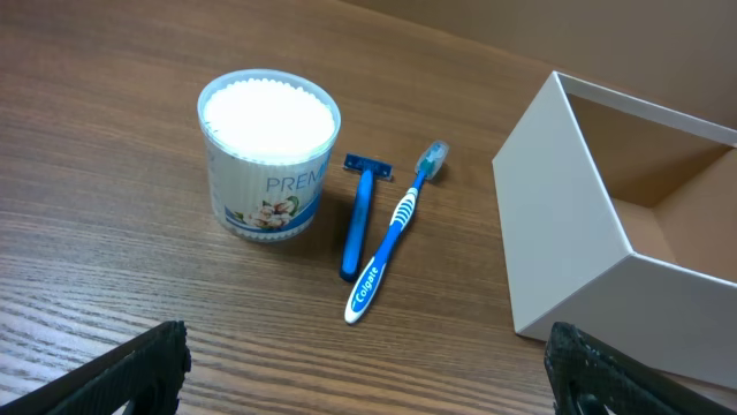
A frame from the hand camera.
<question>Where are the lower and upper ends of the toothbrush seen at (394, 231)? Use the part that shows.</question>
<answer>(347, 322) and (440, 140)</answer>
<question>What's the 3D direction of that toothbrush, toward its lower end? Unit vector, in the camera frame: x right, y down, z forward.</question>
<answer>x=-0.39, y=0.64, z=-0.66</answer>
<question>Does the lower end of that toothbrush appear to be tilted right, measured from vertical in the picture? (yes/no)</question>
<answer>no</answer>
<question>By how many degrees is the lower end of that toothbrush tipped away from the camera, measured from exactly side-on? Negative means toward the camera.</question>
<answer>-43</answer>
